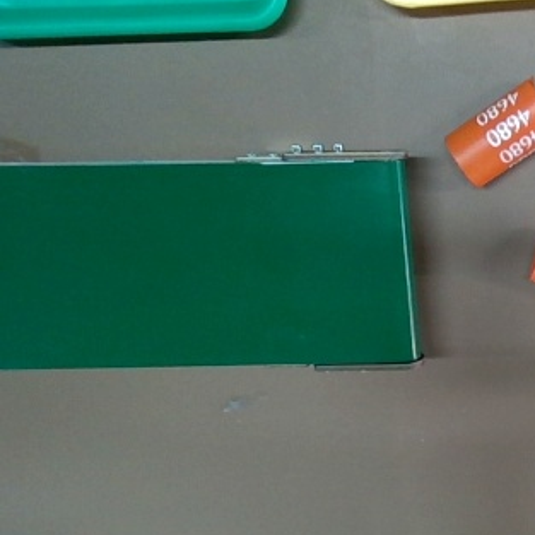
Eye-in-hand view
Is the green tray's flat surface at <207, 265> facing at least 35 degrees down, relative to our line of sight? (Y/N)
N
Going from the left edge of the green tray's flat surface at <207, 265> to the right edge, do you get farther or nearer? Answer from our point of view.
nearer
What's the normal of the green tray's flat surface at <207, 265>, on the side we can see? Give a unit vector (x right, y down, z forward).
[-0.34, 0.25, -0.91]
